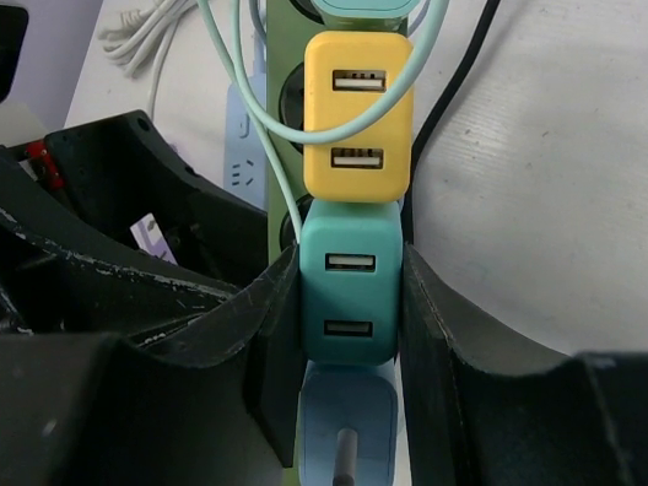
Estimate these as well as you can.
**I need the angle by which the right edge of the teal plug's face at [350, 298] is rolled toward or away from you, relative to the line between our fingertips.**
1° toward.

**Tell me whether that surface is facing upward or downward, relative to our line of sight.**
Down.

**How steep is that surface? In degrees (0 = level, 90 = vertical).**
37°.

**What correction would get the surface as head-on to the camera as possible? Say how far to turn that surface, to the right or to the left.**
Turn it 2° right.

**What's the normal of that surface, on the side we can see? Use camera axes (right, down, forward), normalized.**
[-0.09, 0.27, -0.96]

